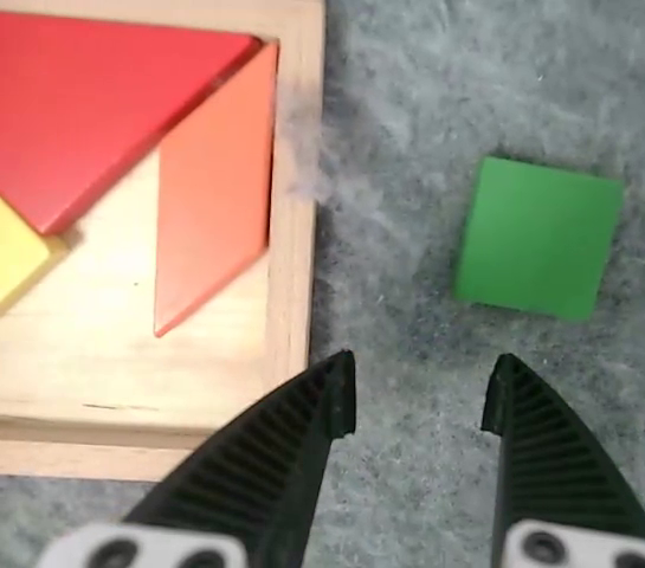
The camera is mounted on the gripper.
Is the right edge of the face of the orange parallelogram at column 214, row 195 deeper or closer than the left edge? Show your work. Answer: Normal (right, down, forward): [-0.09, 0.19, -0.98]
Result: Closer.
